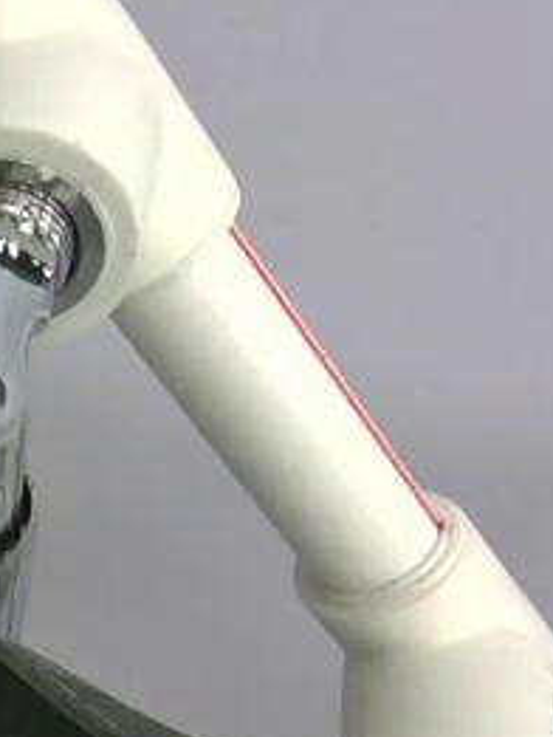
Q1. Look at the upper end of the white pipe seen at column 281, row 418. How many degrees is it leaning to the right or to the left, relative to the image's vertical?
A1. 36 deg to the left

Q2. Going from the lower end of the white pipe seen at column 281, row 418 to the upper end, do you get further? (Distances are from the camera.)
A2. no

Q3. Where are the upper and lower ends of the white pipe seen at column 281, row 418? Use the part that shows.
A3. column 172, row 267 and column 397, row 579

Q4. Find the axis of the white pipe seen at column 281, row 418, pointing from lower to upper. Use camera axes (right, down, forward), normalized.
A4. (-0.44, -0.68, -0.59)

